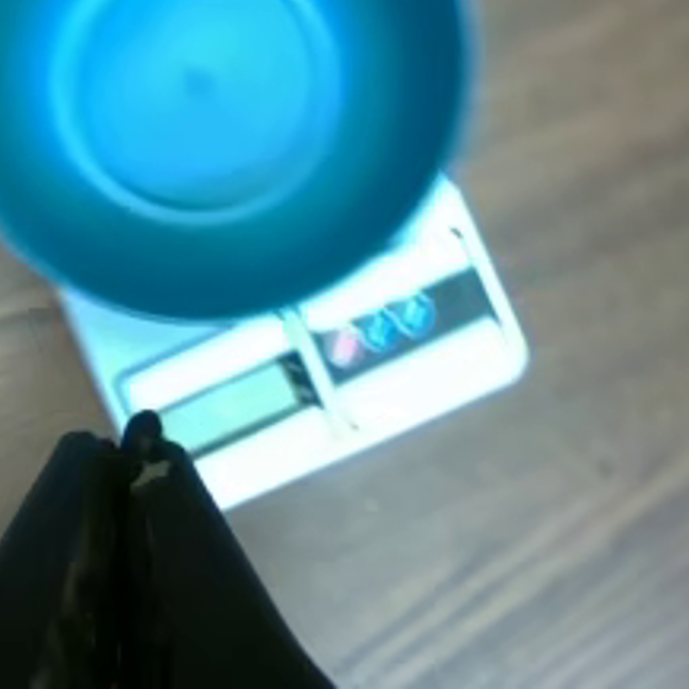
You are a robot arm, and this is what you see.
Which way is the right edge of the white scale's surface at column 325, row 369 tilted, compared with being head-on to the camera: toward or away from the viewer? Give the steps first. Normal (right, down, forward): [0.21, 0.18, -0.96]
Result: away
